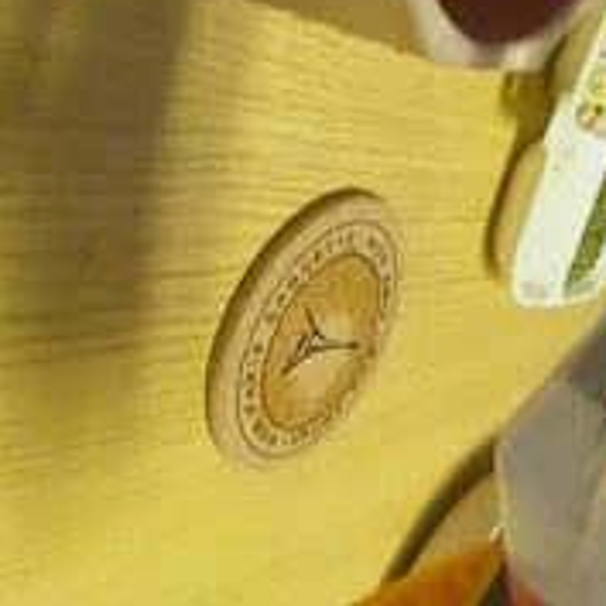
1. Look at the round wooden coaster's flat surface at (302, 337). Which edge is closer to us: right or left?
Left
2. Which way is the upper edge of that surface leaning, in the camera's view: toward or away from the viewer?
Toward
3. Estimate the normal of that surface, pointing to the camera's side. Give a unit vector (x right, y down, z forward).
[0.80, 0.32, -0.52]
